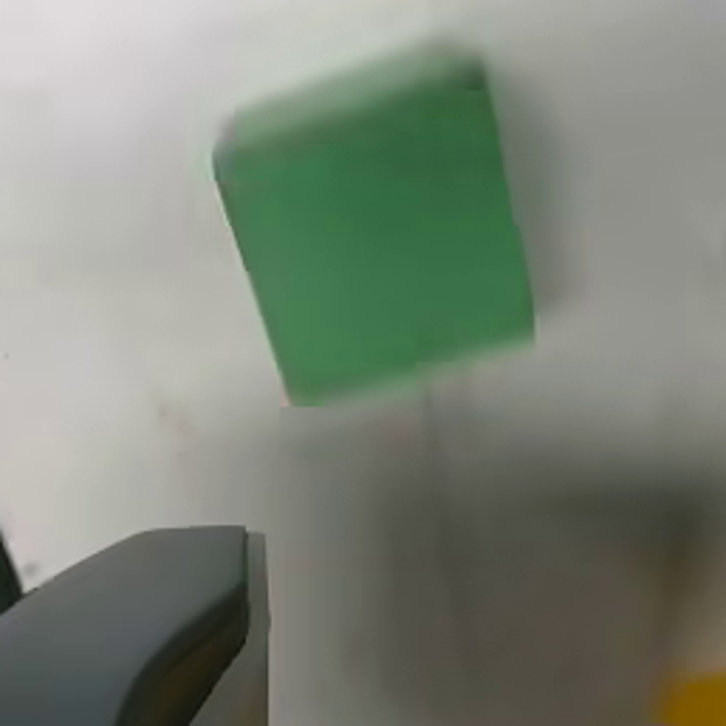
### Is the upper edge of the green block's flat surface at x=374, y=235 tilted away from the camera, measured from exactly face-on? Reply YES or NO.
NO

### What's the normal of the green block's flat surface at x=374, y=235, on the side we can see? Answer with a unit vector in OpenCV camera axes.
x=0.10, y=0.33, z=-0.94

